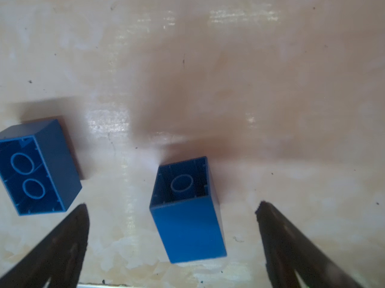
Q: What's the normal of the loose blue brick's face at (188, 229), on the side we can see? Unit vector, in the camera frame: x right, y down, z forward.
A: (0.02, 0.50, -0.86)
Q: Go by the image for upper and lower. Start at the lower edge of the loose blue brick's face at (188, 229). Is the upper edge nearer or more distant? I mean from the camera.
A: Nearer.
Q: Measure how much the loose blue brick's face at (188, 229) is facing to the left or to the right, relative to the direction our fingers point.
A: 4° left.
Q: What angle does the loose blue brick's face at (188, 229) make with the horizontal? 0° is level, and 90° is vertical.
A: 1°.
